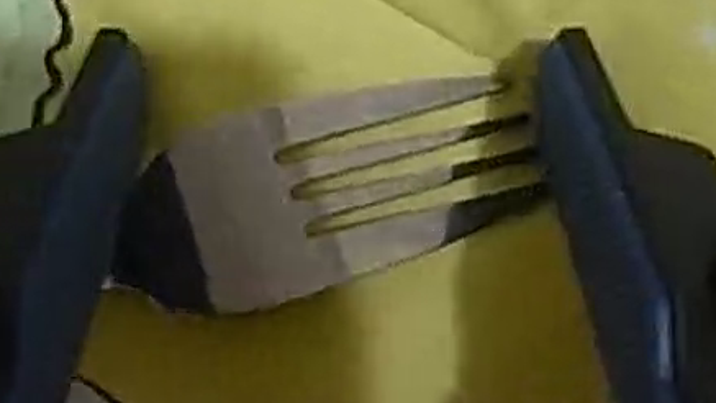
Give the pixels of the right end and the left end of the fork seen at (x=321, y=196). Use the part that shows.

(x=531, y=127) and (x=107, y=254)

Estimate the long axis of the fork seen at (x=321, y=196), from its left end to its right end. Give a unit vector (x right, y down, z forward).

(0.95, -0.30, -0.01)

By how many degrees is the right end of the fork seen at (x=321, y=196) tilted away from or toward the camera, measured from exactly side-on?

Toward by 2 degrees

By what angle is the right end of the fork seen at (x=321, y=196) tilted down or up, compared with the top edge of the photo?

Up by 17 degrees

